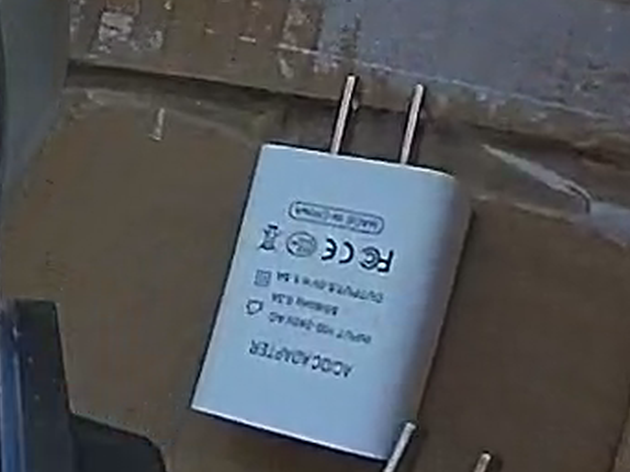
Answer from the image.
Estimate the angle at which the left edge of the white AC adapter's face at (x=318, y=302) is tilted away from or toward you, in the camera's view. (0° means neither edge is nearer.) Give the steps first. Normal (right, down, forward): (-0.29, -0.22, -0.93)
Result: Away by 17 degrees
